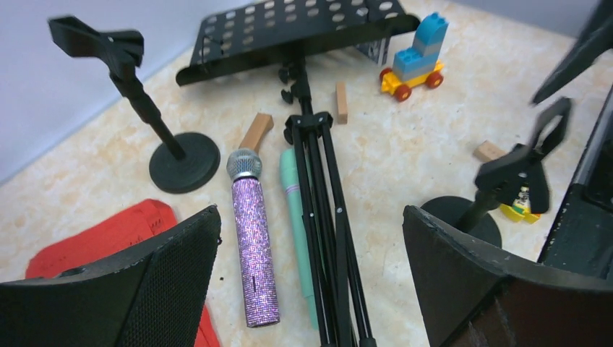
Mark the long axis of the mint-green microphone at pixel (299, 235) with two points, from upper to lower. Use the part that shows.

(285, 149) and (314, 329)

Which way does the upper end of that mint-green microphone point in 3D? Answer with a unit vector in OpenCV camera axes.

x=-0.17, y=-0.87, z=0.46

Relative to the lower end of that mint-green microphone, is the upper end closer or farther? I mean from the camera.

Farther.

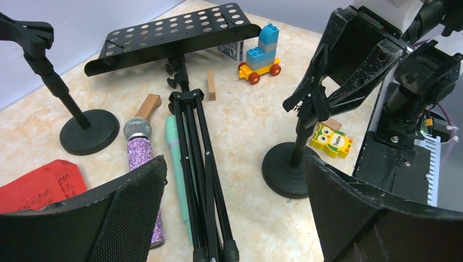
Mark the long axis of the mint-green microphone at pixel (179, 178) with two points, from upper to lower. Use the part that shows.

(168, 116) and (190, 245)

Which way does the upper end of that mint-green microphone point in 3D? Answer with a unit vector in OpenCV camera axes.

x=-0.27, y=-0.81, z=0.52

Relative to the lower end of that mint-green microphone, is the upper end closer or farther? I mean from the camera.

Farther.

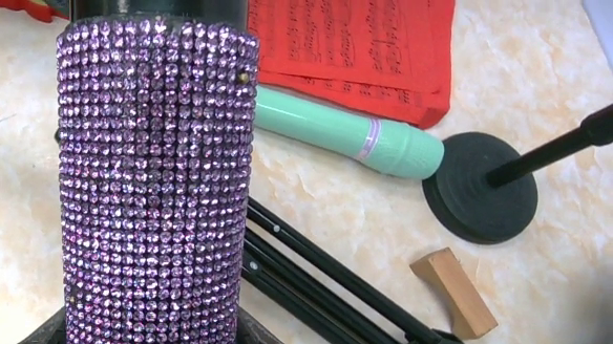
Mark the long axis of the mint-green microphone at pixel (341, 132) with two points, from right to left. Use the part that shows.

(439, 165) and (252, 103)

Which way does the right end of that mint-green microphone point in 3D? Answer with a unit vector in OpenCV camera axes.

x=0.92, y=0.34, z=0.17

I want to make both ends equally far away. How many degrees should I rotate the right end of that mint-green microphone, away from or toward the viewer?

Turn it toward the viewer by 12°.

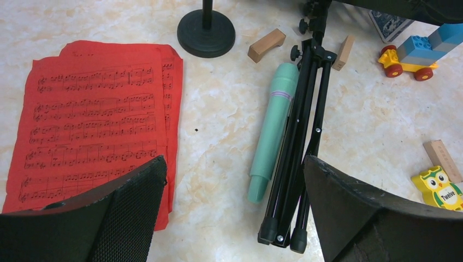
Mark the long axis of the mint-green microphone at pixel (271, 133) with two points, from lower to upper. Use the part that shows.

(253, 202) and (289, 63)

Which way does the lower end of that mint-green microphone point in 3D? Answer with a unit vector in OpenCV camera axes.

x=-0.29, y=0.90, z=-0.33

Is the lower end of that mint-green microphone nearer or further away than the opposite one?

Nearer.

